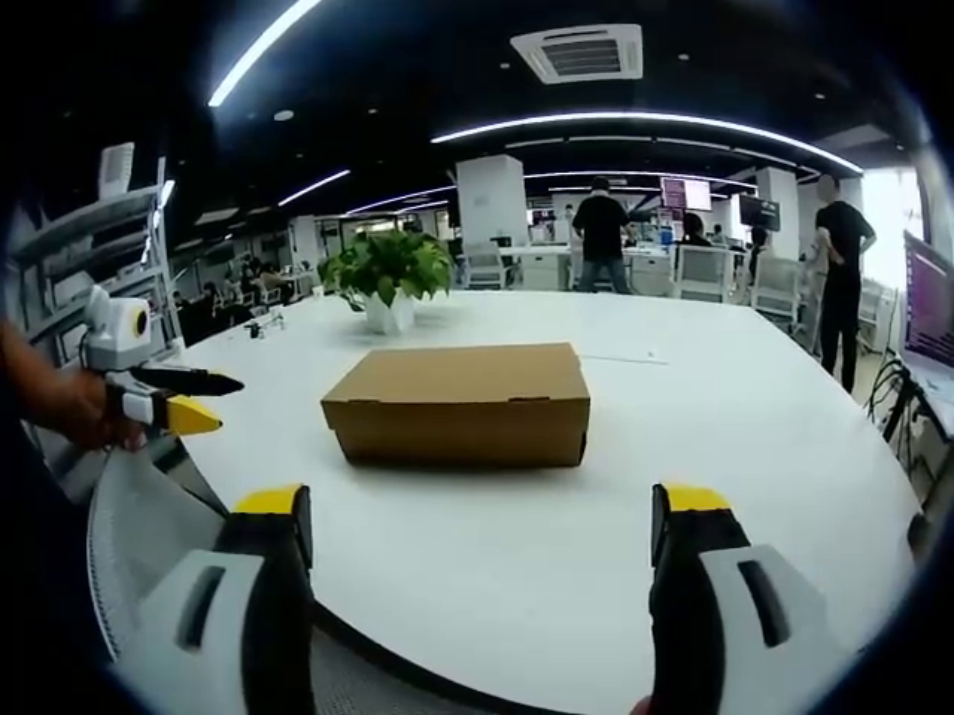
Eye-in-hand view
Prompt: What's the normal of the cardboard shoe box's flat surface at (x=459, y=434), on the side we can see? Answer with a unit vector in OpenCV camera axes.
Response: [-0.12, 0.43, -0.90]

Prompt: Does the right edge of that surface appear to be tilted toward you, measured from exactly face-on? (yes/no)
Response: Yes

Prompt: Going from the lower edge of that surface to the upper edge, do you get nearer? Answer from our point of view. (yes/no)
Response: Yes

